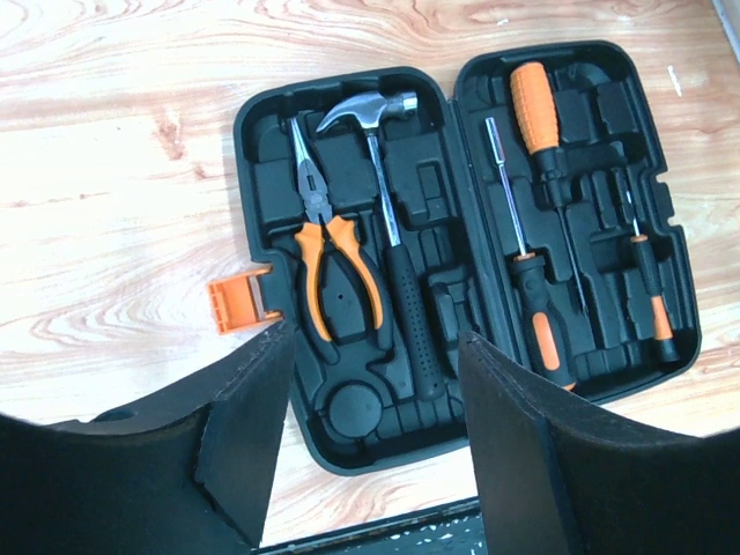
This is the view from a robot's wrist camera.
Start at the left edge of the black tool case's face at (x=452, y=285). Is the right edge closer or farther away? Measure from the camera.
Farther away.
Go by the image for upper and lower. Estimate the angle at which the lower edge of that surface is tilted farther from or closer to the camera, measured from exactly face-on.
Closer by 1 degree.
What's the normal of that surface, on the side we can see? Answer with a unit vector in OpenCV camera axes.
(0.14, -0.03, -0.99)
